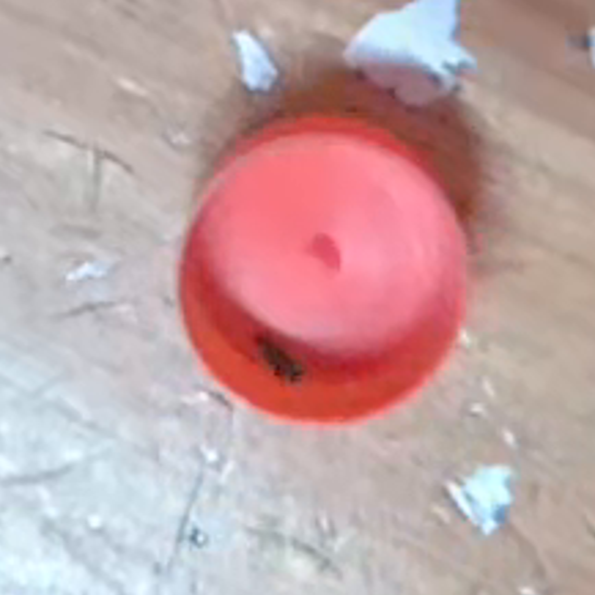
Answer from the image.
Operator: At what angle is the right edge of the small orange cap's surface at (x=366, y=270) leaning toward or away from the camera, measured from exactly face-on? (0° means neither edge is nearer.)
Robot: 0 degrees.
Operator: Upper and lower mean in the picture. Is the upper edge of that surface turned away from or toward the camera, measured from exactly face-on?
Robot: Toward the camera.
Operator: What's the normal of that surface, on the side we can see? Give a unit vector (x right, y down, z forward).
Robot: x=-0.04, y=0.40, z=-0.92
